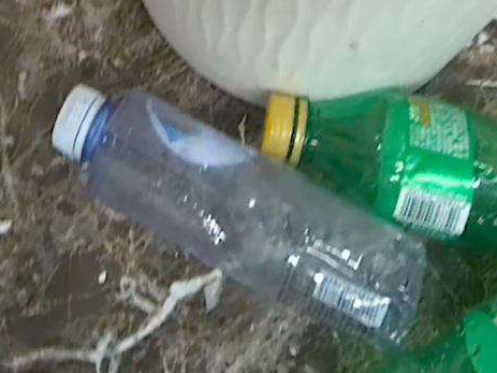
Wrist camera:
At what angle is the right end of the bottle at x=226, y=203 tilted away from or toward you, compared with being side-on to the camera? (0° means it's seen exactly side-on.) toward by 3°
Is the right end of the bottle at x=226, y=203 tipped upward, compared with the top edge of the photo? nope
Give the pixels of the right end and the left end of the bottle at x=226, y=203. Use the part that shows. x=415, y=313 and x=61, y=107
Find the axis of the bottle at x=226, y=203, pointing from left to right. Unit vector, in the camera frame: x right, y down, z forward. x=0.90, y=0.43, z=-0.02
